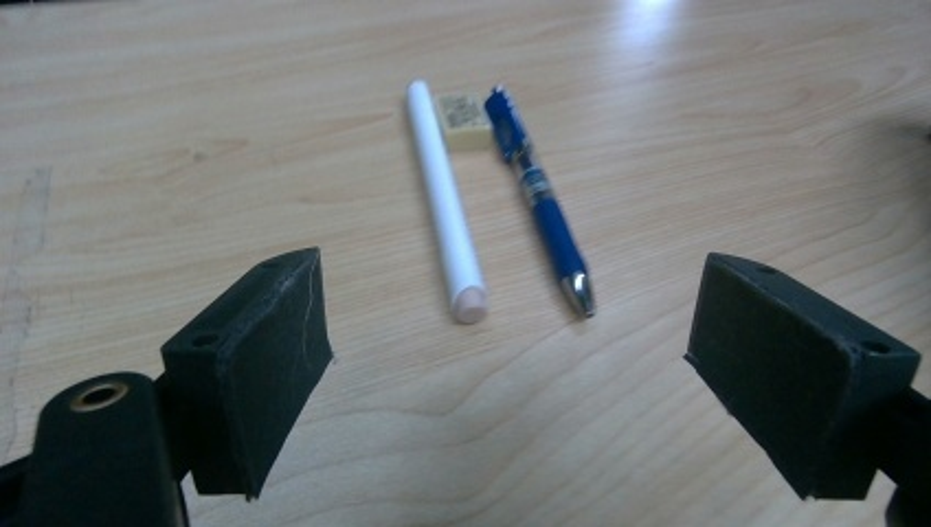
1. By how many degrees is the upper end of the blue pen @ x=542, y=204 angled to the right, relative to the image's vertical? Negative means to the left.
-24
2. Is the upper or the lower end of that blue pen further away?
Upper.
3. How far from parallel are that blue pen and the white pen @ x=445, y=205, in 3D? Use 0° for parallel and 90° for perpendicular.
0°.
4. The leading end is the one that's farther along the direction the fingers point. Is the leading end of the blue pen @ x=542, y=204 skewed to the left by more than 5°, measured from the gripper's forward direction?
Yes.
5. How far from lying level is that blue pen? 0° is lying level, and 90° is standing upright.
0°.
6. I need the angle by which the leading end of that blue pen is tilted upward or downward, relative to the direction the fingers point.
Up by 32°.
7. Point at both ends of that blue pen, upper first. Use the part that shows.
x=490, y=89 and x=592, y=316
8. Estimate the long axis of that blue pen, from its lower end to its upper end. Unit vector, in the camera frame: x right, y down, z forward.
(-0.20, -0.75, 0.63)
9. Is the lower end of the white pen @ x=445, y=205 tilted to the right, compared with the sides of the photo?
Yes.
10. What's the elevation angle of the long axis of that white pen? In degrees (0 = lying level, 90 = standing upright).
0°.
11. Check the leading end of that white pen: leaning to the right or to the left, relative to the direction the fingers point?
Left.
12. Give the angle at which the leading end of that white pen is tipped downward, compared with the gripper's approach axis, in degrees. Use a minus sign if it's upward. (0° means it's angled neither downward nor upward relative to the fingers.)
-32
